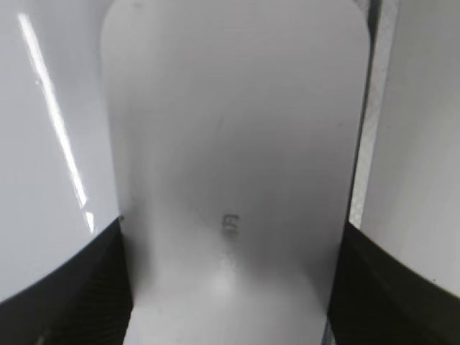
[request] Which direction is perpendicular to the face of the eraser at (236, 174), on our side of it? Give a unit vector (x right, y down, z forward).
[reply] x=-0.05, y=0.40, z=-0.92
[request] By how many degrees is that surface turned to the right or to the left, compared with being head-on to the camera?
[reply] to the left by 2°
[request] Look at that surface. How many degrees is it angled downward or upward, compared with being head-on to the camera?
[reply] downward by 24°
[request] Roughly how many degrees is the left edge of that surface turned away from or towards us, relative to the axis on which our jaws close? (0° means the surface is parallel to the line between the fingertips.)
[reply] away from us by 4°
